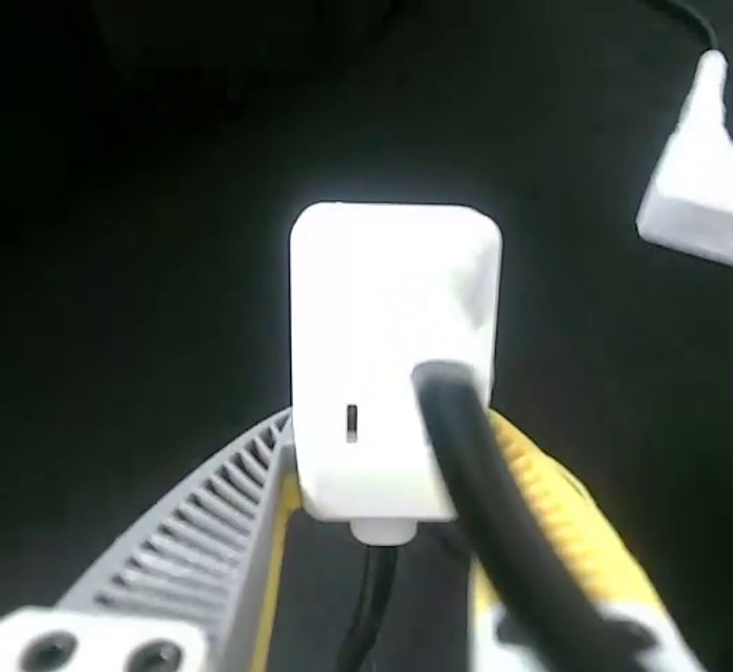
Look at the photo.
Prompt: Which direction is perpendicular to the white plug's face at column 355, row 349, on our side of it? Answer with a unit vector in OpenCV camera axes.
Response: (-0.19, 0.15, -0.97)

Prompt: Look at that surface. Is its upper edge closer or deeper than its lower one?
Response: closer

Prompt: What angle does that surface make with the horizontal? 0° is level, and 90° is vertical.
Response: 30°

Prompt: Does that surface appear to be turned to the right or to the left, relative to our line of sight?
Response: left

